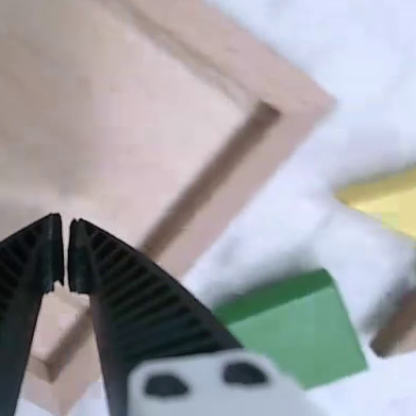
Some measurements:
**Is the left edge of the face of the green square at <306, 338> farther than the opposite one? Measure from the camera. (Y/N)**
N

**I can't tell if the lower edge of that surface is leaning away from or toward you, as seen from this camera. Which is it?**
away

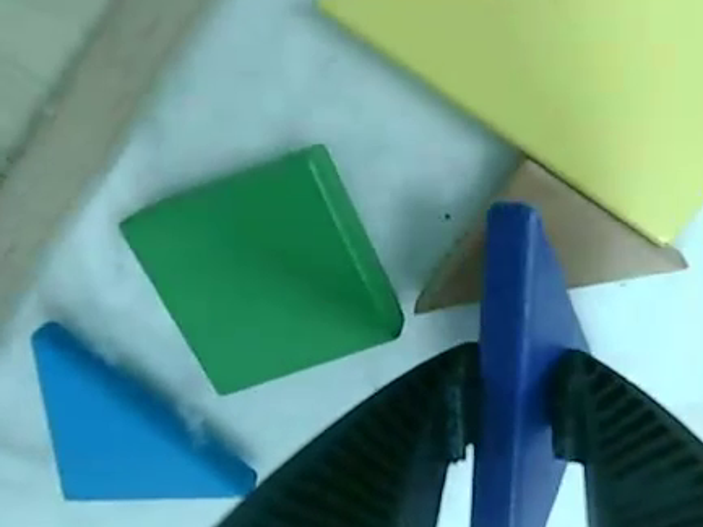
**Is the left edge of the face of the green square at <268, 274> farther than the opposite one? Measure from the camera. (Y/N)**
Y

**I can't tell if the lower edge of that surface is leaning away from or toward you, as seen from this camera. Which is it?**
away

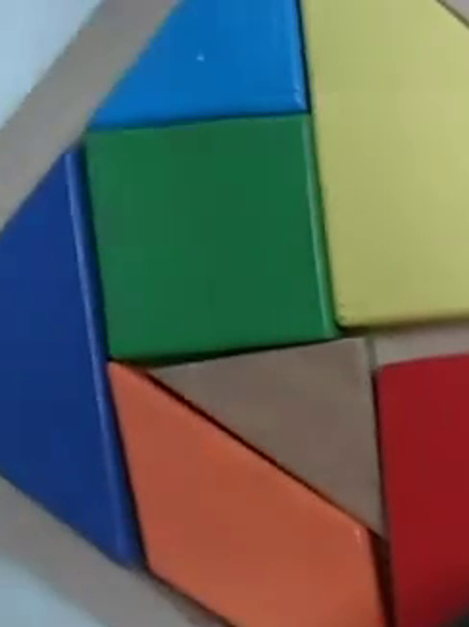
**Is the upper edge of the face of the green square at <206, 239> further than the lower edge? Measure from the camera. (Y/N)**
Y

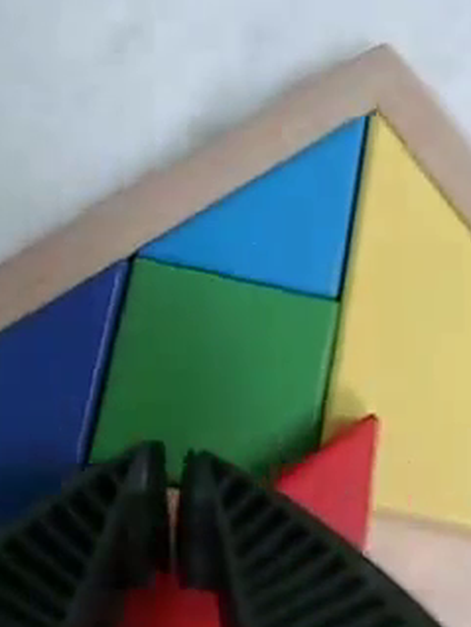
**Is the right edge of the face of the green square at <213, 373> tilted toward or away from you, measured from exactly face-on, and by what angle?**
5 degrees away

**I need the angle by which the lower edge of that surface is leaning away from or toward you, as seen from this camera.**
9 degrees toward

